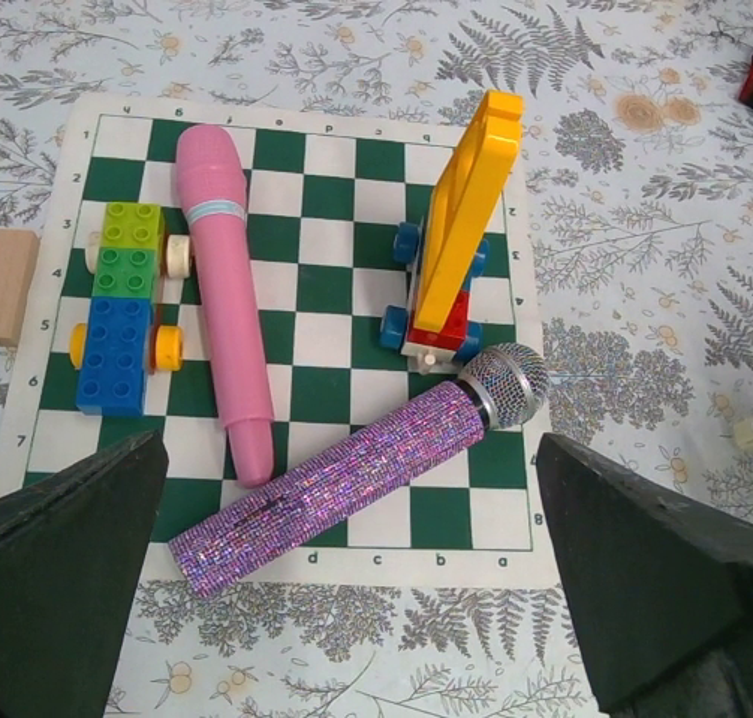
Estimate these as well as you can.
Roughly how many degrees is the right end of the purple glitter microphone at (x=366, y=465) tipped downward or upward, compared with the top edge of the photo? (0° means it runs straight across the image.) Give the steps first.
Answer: Ends: right (x=543, y=360); left (x=183, y=573)
Result: upward by 31 deg
